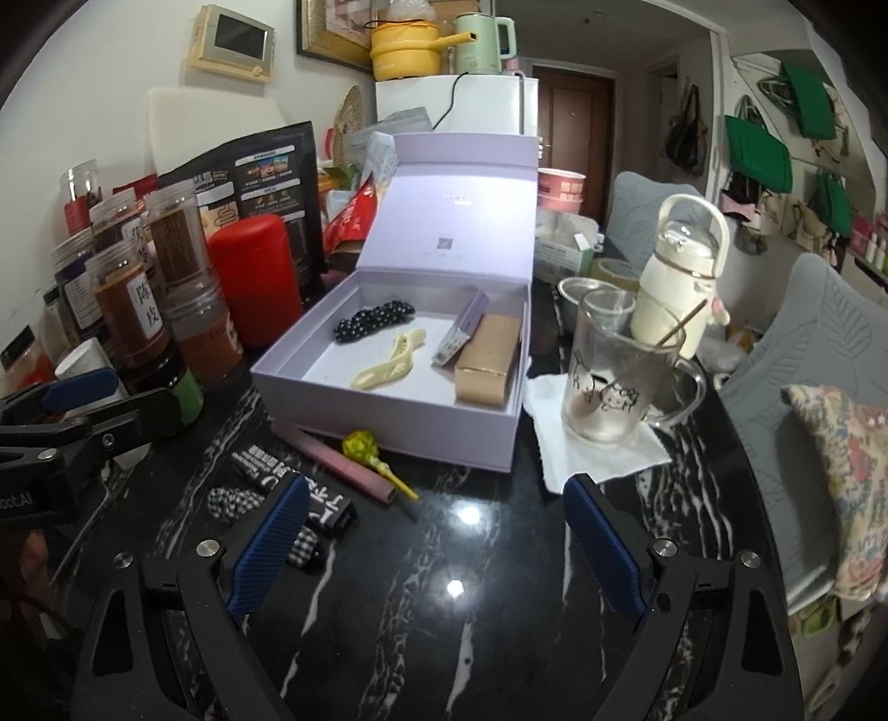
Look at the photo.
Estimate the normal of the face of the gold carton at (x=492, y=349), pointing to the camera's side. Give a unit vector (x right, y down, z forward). (-0.03, -0.81, -0.58)
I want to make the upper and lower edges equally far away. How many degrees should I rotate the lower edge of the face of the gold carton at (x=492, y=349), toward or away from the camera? turn it 56° away from the camera
